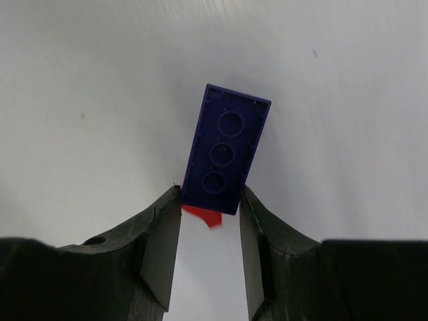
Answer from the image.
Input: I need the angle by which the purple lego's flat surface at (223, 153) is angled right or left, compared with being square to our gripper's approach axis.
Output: right by 2 degrees
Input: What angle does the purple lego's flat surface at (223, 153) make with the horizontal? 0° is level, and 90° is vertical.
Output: 7 degrees
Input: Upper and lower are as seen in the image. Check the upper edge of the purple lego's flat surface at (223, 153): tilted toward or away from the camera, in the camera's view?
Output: toward the camera
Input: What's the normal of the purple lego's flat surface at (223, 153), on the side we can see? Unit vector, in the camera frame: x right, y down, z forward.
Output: (0.01, 0.33, -0.94)
